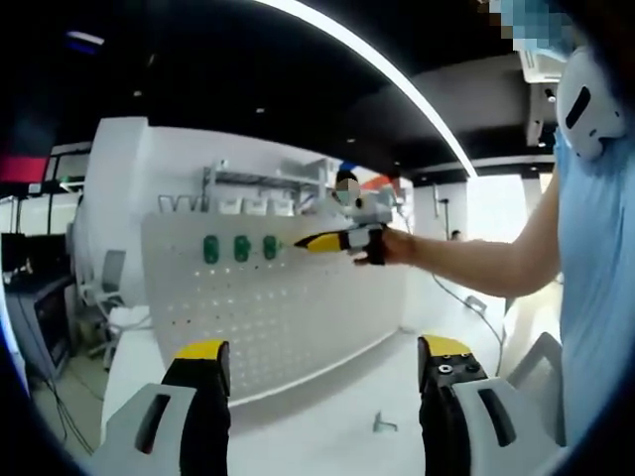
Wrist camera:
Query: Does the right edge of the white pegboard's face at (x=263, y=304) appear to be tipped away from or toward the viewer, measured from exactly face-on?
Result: away
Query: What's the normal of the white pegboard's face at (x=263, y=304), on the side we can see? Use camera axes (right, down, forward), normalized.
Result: x=0.62, y=0.01, z=-0.78
